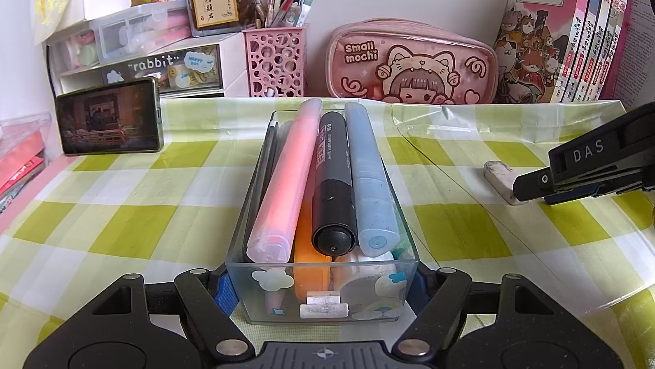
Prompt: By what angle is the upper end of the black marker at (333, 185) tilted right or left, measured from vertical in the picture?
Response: Left by 1 degree.

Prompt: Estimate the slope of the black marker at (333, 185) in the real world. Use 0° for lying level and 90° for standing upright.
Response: 1 degree.

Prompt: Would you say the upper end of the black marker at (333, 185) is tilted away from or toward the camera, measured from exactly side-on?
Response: Away.

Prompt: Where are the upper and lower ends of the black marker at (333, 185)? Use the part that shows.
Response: (331, 111) and (334, 259)

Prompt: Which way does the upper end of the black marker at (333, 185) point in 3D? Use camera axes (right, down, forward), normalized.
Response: x=0.01, y=-0.55, z=0.84

